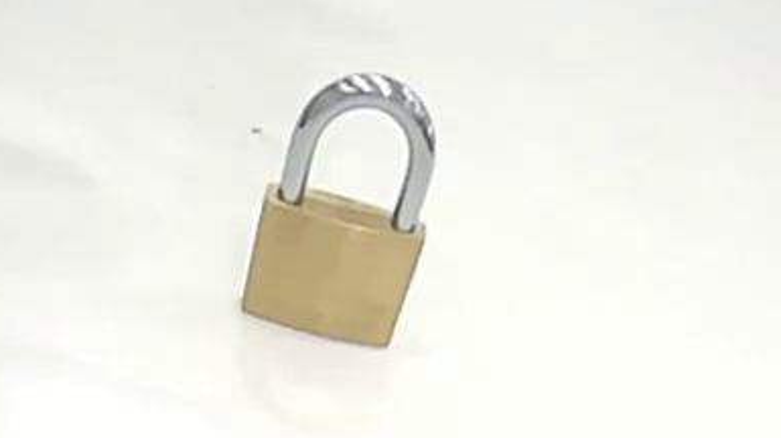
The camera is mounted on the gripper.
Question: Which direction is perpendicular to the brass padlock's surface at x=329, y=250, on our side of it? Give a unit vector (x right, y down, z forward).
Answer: x=0.03, y=0.41, z=-0.91

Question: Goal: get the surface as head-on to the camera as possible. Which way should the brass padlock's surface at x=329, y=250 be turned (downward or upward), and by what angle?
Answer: Turn it 26° up.

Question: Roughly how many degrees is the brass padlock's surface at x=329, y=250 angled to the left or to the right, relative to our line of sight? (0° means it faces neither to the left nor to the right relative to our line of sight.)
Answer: 0°.

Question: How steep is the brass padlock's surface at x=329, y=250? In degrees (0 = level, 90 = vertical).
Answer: 84°.

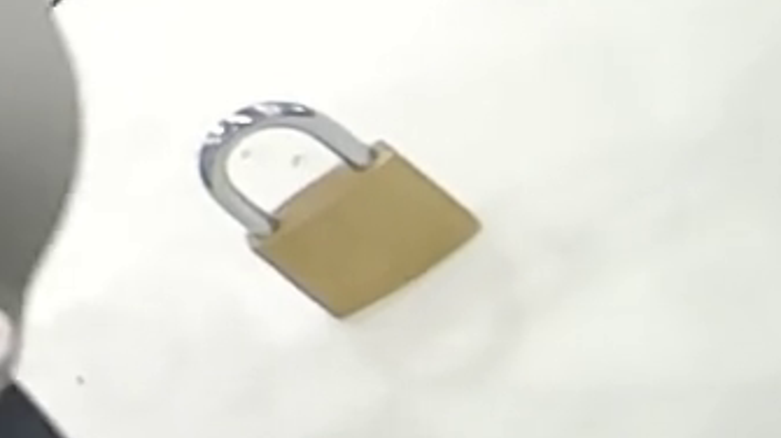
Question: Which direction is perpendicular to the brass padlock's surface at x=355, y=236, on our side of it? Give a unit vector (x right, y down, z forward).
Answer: x=0.20, y=0.46, z=-0.86

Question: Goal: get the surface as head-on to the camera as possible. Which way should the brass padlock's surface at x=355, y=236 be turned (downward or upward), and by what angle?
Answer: Turn it 29° up.

